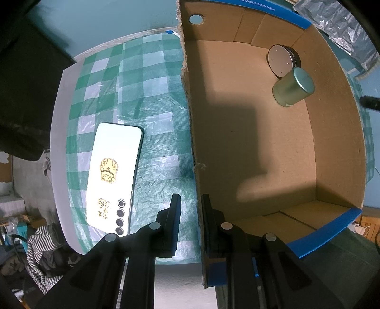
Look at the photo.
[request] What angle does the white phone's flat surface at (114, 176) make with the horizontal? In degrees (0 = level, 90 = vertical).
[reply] 1 degree.
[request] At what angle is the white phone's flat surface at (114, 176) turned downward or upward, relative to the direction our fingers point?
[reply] 17 degrees upward.
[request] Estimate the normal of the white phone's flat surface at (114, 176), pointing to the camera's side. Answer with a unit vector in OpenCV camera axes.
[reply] [0.02, -0.07, -1.00]
